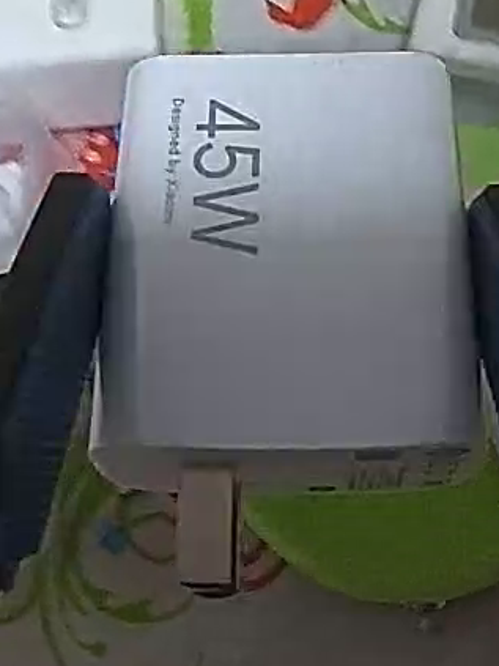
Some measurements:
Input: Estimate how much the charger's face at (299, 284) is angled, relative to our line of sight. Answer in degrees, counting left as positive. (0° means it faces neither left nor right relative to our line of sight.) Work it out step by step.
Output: Normal (right, down, forward): (-0.05, -0.35, -0.94)
Result: 0
